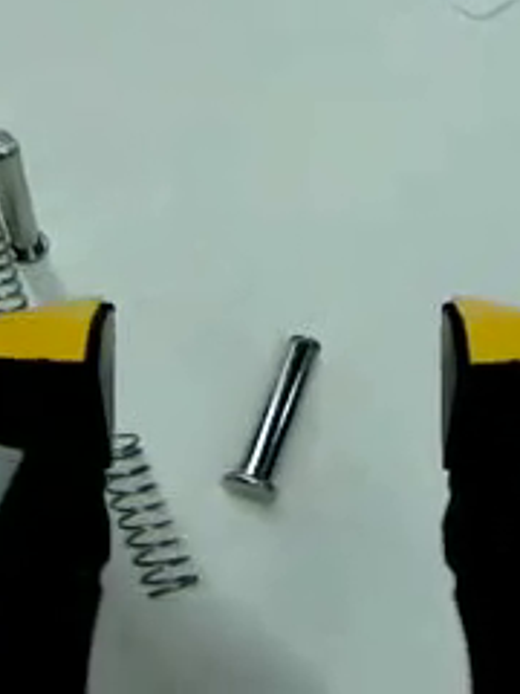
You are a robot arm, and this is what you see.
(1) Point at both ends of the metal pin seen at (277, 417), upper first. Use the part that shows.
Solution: (305, 336) and (246, 496)
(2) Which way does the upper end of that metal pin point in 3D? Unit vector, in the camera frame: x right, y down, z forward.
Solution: [0.31, -0.80, 0.52]
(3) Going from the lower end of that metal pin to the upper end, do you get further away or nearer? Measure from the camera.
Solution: further away
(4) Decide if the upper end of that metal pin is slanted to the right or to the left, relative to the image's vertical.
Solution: right
